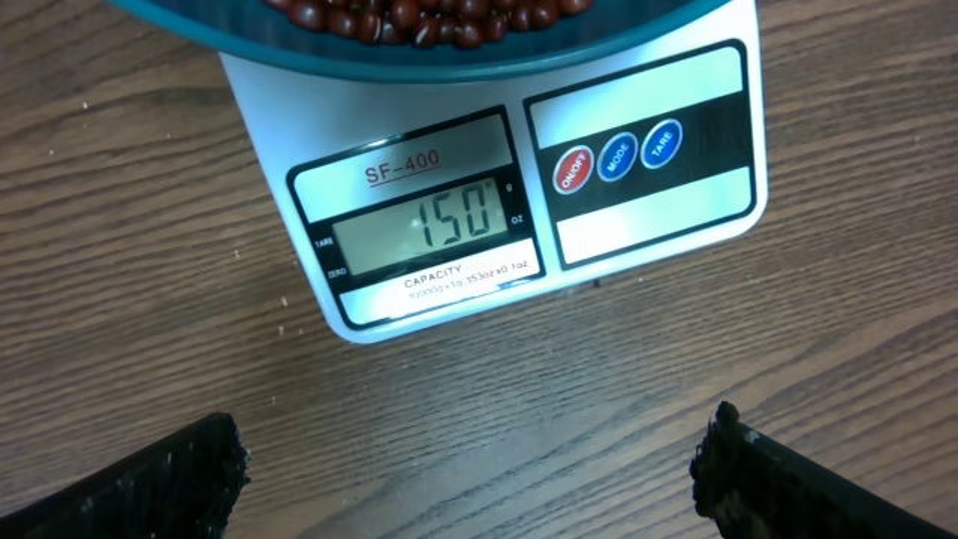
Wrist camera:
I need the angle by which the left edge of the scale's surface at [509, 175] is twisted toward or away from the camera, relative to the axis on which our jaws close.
5 degrees toward
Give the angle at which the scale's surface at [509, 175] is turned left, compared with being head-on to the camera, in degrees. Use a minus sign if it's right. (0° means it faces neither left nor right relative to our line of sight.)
-8
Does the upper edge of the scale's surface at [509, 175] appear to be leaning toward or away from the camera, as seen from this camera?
Toward
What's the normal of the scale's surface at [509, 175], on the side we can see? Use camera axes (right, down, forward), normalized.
[0.08, 0.33, -0.94]
